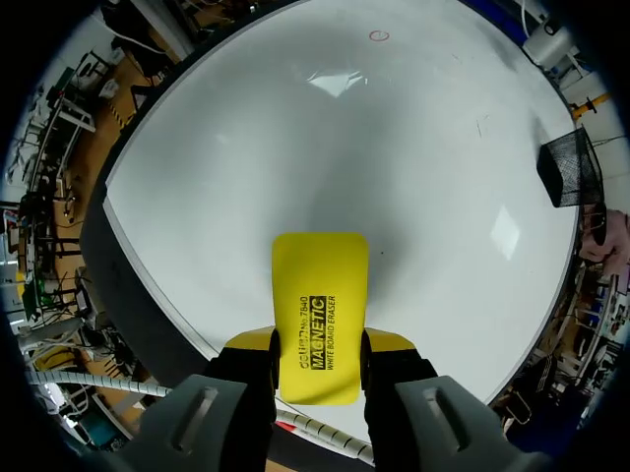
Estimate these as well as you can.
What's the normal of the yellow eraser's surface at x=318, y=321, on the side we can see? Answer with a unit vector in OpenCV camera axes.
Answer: [-0.04, -0.07, -1.00]
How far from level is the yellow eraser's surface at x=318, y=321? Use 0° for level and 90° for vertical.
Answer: 3°
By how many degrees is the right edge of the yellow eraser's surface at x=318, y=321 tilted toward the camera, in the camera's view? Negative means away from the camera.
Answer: 2
